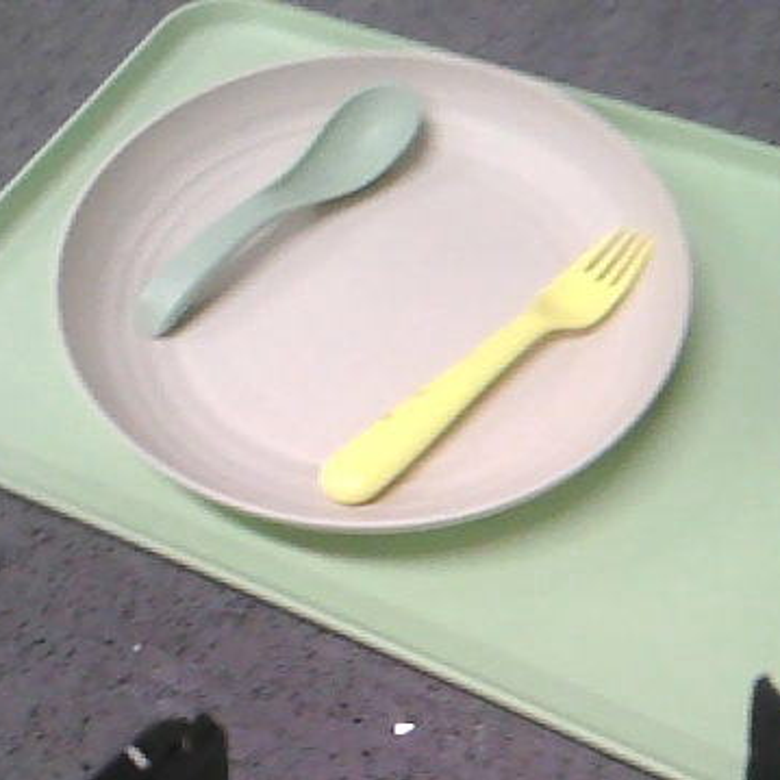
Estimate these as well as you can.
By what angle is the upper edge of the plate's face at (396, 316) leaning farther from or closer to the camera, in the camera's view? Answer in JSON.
{"direction": "farther", "degrees": 40}
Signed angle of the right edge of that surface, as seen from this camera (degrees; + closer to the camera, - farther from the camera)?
3
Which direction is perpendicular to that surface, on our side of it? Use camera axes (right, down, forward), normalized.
[-0.05, -0.59, -0.80]
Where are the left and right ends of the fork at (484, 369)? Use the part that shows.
(326, 494) and (648, 237)
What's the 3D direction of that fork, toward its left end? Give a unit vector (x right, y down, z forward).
[-0.73, 0.56, -0.40]
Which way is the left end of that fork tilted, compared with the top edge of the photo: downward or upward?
Down.
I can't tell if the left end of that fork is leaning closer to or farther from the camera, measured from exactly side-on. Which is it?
Closer.
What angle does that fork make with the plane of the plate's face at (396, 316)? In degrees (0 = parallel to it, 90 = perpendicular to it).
2°.
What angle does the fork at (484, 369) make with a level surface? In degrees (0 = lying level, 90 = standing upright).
2°.
